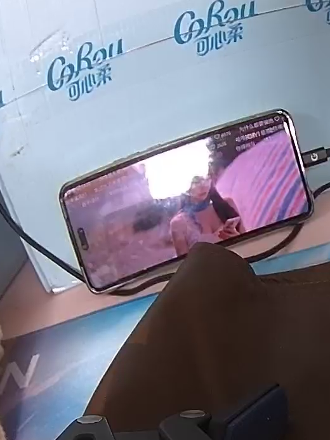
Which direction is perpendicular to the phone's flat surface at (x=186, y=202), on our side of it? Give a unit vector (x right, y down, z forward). (-0.12, 0.05, -0.99)
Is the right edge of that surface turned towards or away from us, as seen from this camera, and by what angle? Towards by 4 deg.
